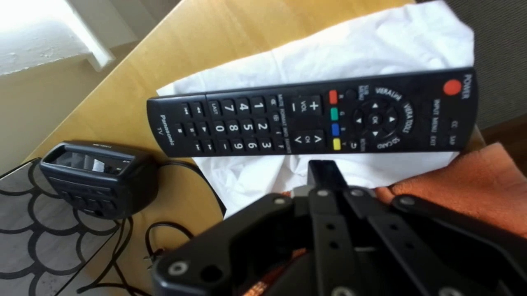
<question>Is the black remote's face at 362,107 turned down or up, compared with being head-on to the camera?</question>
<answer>Down</answer>
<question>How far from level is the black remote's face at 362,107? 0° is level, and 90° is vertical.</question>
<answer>5 degrees</answer>
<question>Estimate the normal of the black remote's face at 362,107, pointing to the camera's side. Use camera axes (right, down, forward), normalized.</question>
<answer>(-0.30, 0.50, -0.81)</answer>
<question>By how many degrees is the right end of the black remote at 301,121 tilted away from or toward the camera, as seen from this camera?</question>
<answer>Toward by 16 degrees</answer>
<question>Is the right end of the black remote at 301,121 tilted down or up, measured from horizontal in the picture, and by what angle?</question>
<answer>Up by 3 degrees</answer>
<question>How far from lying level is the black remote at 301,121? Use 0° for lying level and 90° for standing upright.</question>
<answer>1 degree</answer>
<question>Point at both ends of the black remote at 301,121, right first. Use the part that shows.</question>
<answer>478,111 and 148,129</answer>
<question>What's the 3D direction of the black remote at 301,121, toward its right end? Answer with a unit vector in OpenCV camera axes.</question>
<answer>(0.94, -0.02, -0.34)</answer>
